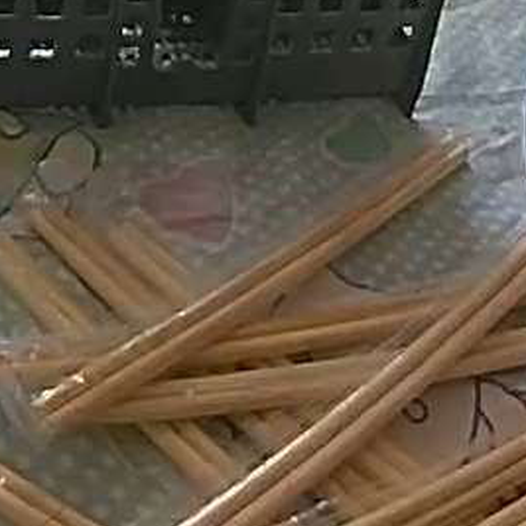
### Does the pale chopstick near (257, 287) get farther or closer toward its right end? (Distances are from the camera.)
farther

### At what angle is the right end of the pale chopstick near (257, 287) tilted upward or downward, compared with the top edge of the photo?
32 deg upward

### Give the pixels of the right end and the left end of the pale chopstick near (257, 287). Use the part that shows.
(463, 145) and (42, 413)

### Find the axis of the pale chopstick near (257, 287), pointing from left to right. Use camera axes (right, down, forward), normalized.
[0.59, -0.37, 0.72]

